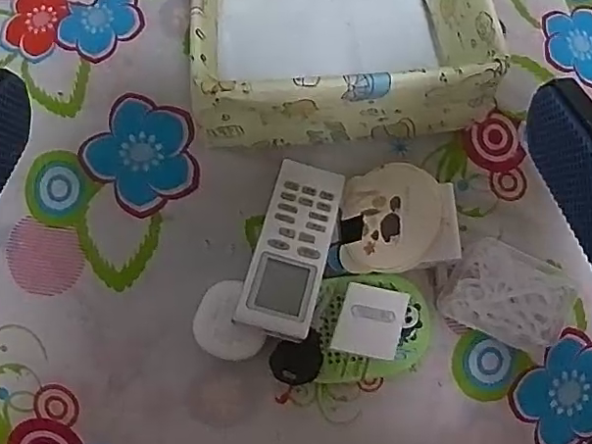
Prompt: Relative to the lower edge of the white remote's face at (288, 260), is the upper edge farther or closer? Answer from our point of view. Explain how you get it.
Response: Normal (right, down, forward): x=0.18, y=-0.41, z=-0.89
Result: Farther.

